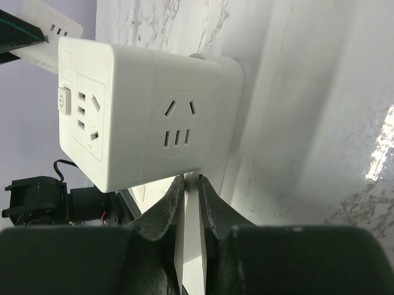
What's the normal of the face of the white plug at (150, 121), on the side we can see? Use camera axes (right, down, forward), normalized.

(0.67, 0.39, -0.63)

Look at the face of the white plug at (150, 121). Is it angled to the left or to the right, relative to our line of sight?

right

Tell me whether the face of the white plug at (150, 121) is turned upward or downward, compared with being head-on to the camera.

down

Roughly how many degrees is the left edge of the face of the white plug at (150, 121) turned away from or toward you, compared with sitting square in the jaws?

toward by 42°

